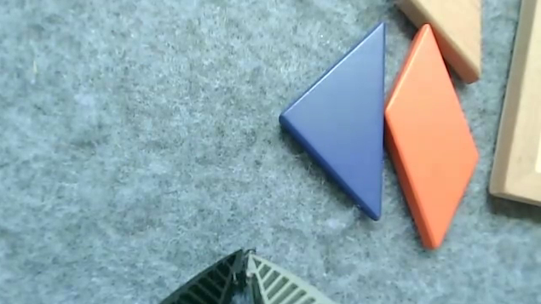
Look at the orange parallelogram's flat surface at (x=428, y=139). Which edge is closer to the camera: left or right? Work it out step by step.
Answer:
Normal (right, down, forward): [0.08, -0.15, -0.99]
Result: The left edge.
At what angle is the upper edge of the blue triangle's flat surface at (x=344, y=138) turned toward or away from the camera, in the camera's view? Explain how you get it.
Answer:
Normal (right, down, forward): [0.06, -0.15, -0.99]
Result: Away from the camera by 11°.
